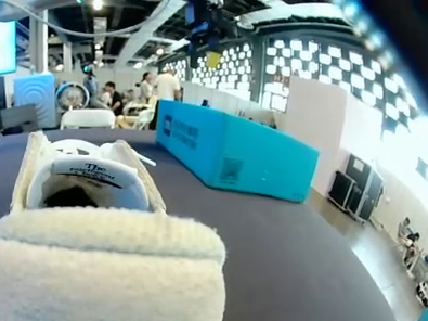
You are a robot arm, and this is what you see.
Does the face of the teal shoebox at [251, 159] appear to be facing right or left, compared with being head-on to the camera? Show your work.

Normal (right, down, forward): x=0.47, y=0.31, z=-0.83
Result: right

